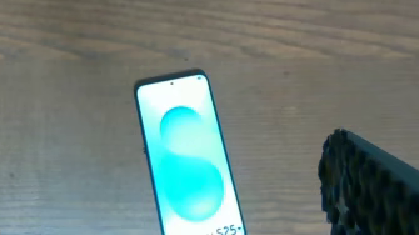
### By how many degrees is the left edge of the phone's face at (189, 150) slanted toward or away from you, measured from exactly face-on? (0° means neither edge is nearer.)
Toward me by 13°

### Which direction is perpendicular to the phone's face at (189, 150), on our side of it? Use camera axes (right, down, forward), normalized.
[0.27, -0.07, -0.96]

